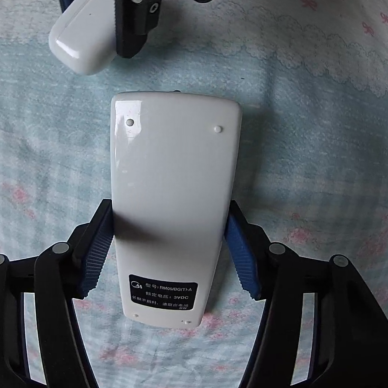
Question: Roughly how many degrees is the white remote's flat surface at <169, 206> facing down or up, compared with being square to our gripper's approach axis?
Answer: 5° up.

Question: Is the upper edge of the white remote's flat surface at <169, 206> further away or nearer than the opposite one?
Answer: Nearer.

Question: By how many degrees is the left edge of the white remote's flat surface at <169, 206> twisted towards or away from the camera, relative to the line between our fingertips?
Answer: 9° away from the camera.

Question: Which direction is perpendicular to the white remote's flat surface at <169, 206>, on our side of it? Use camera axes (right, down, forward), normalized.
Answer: (-0.04, 0.36, -0.93)

